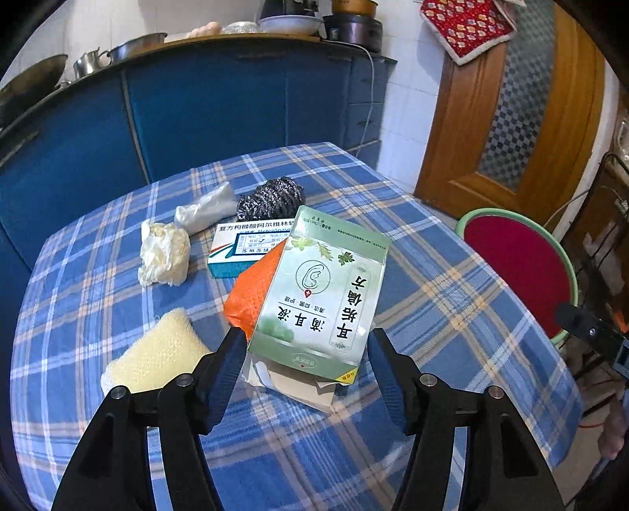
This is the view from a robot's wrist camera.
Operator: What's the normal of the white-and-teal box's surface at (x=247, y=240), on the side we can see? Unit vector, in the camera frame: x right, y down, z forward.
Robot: (0.03, -0.68, -0.73)
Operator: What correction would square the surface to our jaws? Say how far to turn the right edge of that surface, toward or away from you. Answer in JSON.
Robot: {"turn": "none", "degrees": 0}
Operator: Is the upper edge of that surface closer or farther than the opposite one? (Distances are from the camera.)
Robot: farther
